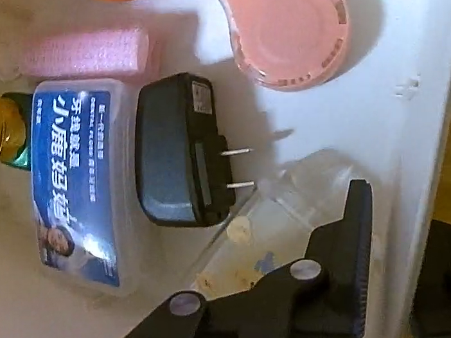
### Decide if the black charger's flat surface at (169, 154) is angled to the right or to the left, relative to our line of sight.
left

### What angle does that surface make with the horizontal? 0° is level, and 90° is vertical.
5°

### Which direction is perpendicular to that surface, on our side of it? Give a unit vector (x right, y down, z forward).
[-0.44, 0.01, -0.90]

